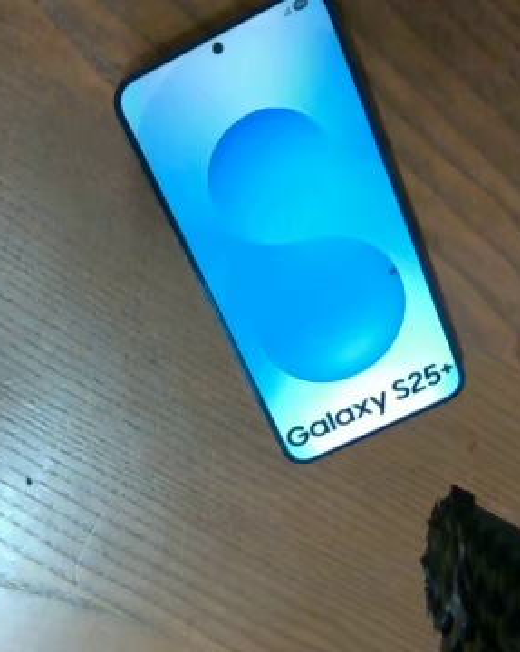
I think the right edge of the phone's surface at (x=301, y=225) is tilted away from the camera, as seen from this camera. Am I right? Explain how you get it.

Normal (right, down, forward): x=0.21, y=0.31, z=-0.93
Result: Yes

